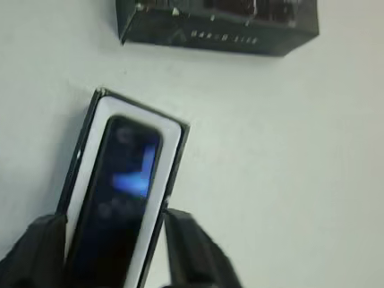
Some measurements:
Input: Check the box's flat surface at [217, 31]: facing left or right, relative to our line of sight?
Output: Right
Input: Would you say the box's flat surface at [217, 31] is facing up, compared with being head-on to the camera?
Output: No
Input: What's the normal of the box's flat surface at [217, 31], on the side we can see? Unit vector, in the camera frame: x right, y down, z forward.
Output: [0.11, 0.97, -0.21]
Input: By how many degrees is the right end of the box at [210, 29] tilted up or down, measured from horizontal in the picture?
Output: Down by 4°
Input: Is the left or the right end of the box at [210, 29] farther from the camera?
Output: The right end
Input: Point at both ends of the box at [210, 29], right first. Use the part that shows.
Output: [317, 38] and [116, 25]
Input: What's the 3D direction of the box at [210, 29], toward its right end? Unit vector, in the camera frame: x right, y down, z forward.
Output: [0.87, -0.01, 0.48]
